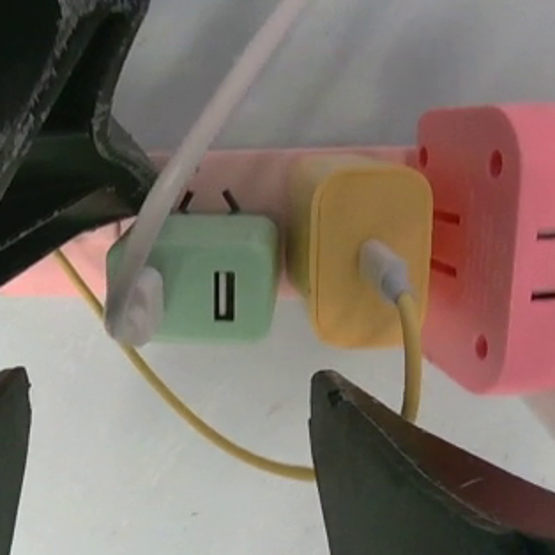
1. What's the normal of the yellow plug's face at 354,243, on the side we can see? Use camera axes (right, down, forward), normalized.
[0.09, 0.15, -0.98]
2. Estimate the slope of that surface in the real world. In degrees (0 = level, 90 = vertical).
6°
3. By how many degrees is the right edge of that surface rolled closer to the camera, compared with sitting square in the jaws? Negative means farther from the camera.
4
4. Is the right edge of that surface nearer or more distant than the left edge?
more distant
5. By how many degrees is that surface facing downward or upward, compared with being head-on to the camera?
downward by 6°
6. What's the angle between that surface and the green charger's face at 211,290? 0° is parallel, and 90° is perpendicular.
3°
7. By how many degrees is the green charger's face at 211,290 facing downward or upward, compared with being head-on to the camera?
downward by 11°
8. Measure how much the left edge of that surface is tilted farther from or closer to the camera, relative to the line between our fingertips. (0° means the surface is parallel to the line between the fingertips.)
farther from the camera by 7°
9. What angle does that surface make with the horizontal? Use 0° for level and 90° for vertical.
3°
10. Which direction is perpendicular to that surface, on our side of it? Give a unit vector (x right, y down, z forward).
[0.03, 0.17, -0.99]
